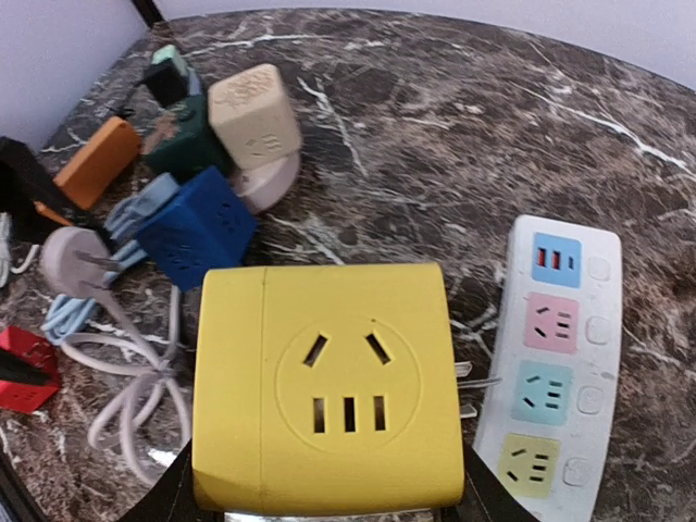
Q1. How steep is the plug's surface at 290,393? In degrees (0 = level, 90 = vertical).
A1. 12 deg

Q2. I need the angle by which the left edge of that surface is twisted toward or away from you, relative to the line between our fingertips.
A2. 1 deg toward me

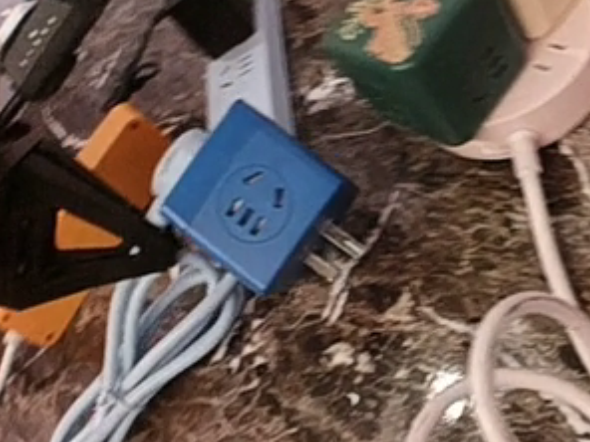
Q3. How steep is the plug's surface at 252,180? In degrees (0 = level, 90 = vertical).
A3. 31 deg

